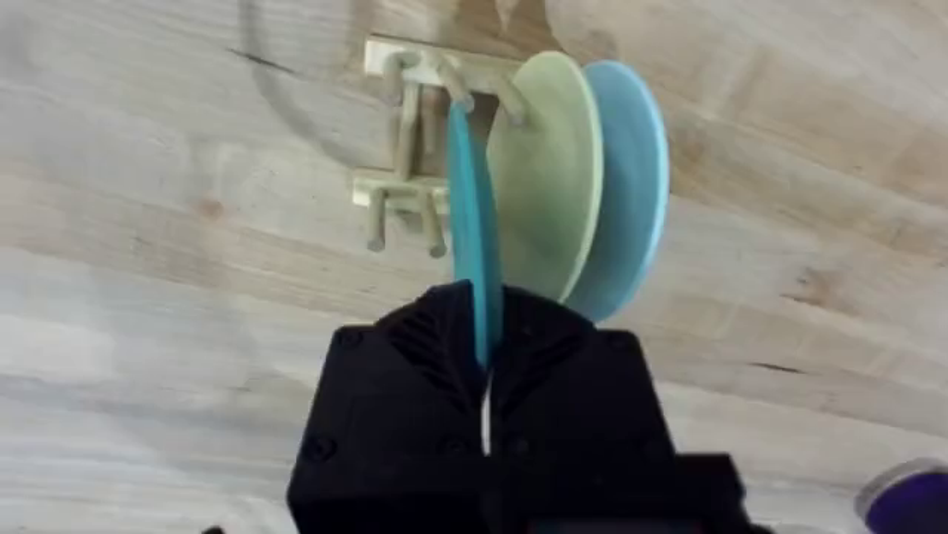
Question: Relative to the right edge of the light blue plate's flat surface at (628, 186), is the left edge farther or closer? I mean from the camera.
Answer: Farther.

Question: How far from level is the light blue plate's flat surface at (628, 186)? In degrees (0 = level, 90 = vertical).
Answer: 78°.

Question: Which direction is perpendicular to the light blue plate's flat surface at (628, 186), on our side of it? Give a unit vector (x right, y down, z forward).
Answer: [-0.92, -0.03, -0.40]

